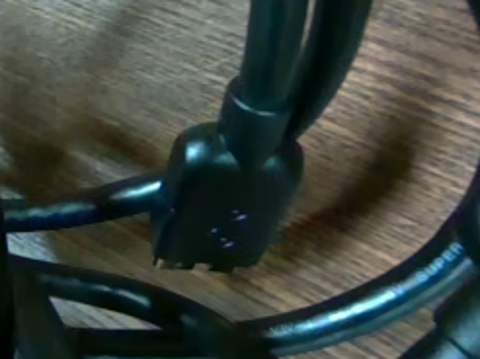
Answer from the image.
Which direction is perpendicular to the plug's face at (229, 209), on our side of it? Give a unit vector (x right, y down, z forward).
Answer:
(0.12, 0.75, -0.66)
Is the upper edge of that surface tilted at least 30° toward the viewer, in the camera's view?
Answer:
yes
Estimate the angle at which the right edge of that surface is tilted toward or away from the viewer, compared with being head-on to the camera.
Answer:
away by 9°
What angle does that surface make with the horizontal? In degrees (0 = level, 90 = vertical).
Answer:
38°
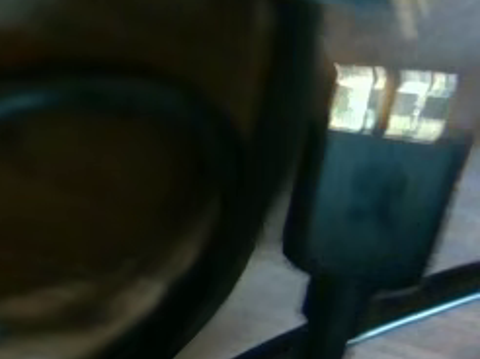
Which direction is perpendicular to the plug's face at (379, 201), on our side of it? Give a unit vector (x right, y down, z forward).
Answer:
(0.37, 0.45, -0.81)
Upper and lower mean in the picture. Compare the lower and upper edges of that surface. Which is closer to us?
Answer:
upper
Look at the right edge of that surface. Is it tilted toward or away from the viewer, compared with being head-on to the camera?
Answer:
away
